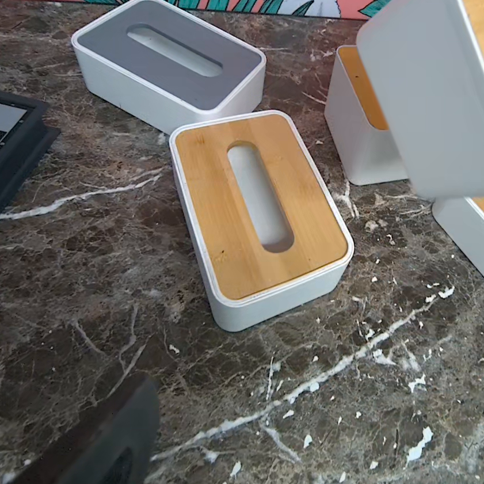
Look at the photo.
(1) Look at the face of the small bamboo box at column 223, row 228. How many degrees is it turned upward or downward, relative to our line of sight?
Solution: Upward by 30 degrees
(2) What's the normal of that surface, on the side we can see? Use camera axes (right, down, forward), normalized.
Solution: x=0.02, y=-0.47, z=-0.88
